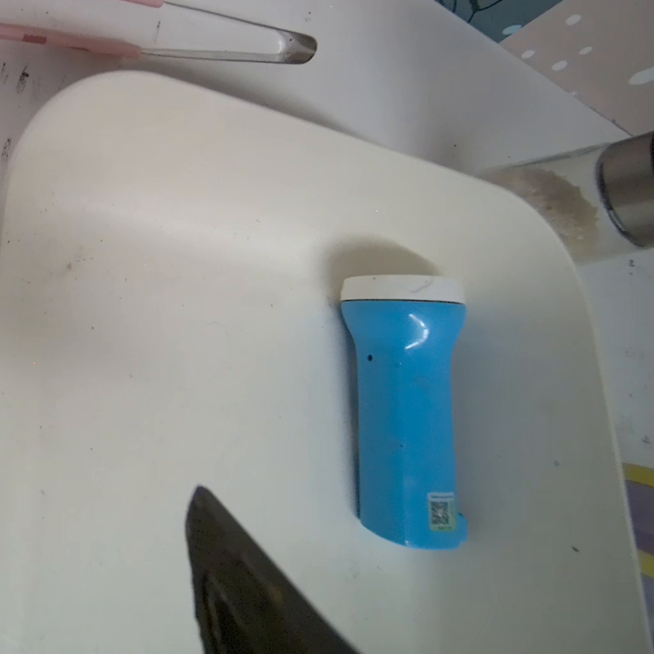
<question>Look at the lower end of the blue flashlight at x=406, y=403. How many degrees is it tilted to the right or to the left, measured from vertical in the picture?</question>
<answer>2 degrees right</answer>
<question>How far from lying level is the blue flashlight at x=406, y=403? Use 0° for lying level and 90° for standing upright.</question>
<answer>7 degrees</answer>
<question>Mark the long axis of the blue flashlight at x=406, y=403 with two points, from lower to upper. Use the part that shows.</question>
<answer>x=411, y=547 and x=401, y=275</answer>
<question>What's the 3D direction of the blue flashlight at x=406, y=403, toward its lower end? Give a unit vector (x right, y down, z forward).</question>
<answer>x=-0.02, y=1.00, z=0.01</answer>
